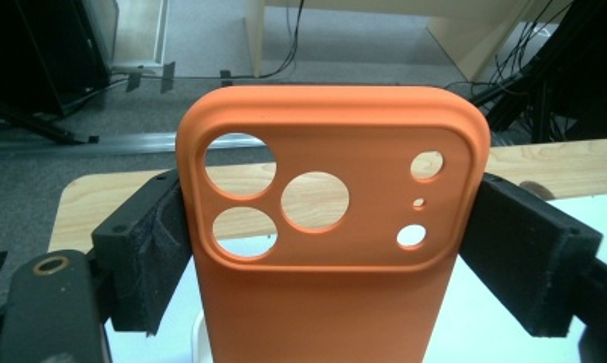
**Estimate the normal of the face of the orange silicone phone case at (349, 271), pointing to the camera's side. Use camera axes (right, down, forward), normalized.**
x=0.04, y=0.41, z=-0.91

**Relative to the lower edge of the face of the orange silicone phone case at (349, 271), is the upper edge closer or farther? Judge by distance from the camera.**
Closer

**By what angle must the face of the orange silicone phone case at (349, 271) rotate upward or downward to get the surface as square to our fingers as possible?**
Turn it 7 degrees up

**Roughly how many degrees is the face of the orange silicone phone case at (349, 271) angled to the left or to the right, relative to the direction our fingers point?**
0 degrees

